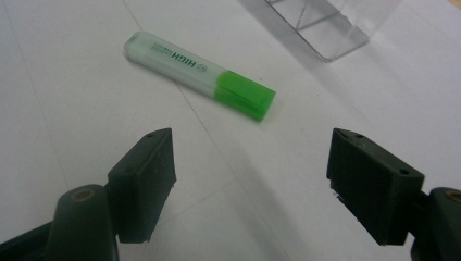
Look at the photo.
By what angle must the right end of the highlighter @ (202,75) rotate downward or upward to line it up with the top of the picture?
Turn it upward by 26°.

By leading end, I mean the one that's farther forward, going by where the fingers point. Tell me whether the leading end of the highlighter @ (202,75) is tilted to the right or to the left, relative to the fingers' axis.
To the left.

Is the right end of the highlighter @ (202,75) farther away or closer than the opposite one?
Closer.

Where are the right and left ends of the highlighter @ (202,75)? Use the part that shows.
(268,108) and (126,38)

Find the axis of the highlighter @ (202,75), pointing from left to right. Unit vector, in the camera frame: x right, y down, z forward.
x=0.88, y=0.46, z=-0.14

